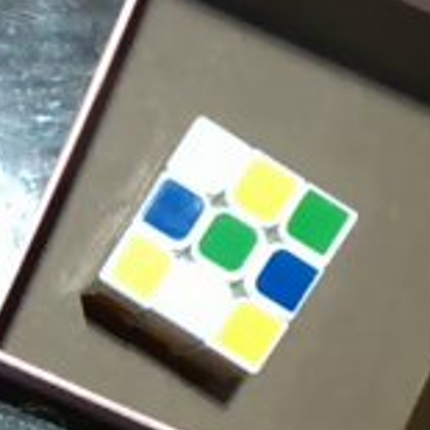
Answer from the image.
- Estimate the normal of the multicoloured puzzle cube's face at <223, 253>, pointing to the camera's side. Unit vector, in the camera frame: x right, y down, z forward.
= x=0.19, y=-0.16, z=-0.97
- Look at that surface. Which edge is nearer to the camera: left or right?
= Left.
